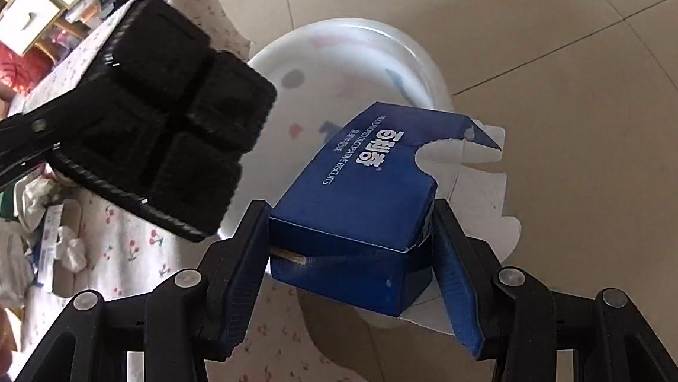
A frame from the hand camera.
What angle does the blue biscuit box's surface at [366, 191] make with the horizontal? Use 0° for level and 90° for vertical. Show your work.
Normal (right, down, forward): [-0.09, -0.76, -0.65]
Up: [-0.36, -0.27, -0.89]
Result: 35 degrees
